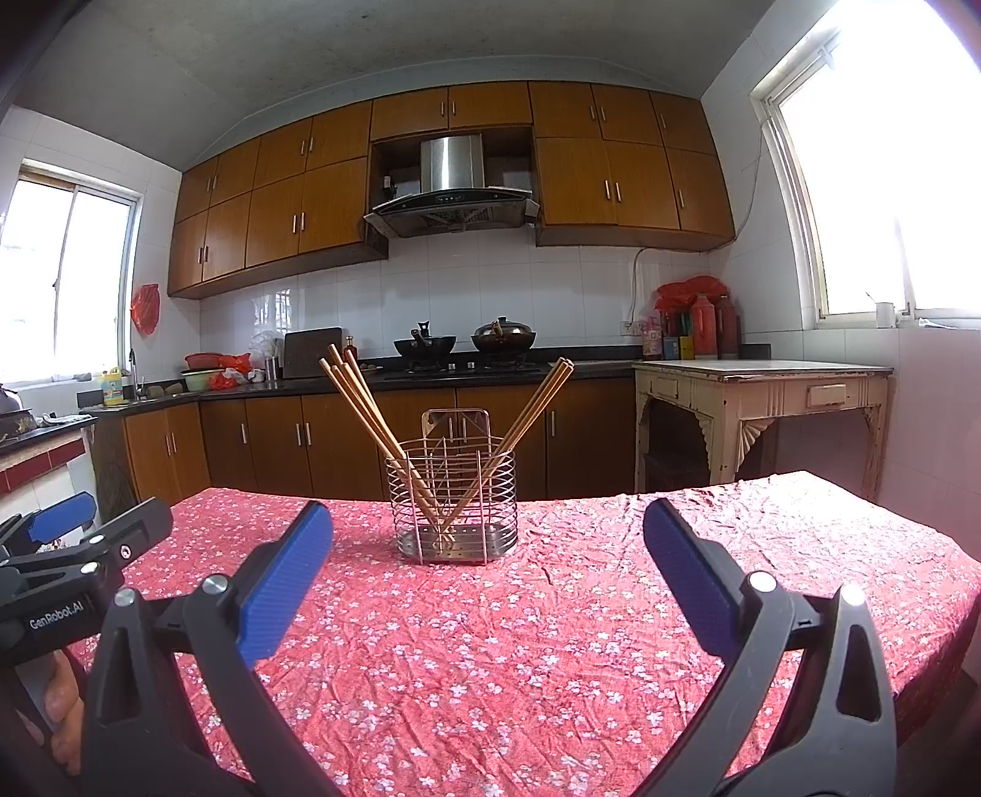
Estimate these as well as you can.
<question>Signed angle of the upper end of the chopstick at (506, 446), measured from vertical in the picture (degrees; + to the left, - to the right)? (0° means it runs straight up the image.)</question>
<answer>-37</answer>
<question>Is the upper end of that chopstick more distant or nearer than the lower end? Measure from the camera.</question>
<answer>Nearer</answer>
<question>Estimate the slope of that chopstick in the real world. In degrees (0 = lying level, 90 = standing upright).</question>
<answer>53 degrees</answer>
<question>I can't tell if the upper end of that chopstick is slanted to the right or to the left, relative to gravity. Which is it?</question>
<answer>To the right</answer>
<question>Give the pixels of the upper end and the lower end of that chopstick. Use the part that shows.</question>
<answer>(569, 360) and (441, 531)</answer>
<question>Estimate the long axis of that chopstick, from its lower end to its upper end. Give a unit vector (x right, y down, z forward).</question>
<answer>[0.57, -0.80, -0.18]</answer>
